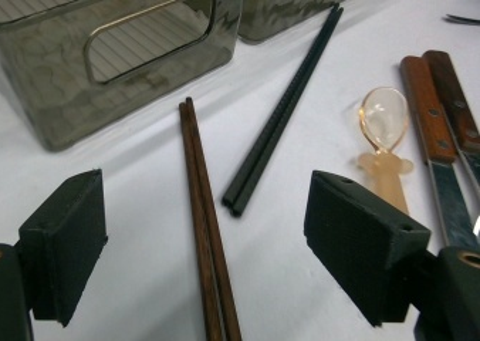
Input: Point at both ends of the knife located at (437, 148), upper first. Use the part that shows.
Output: (411, 55) and (464, 248)
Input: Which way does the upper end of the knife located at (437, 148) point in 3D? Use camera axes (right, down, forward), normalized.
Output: (0.13, -0.81, 0.56)
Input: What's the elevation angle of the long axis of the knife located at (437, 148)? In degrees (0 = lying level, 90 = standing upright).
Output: 2°.
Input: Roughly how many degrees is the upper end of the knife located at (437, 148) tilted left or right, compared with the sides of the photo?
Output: Left by 15°.
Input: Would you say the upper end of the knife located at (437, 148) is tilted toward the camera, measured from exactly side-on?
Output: No.
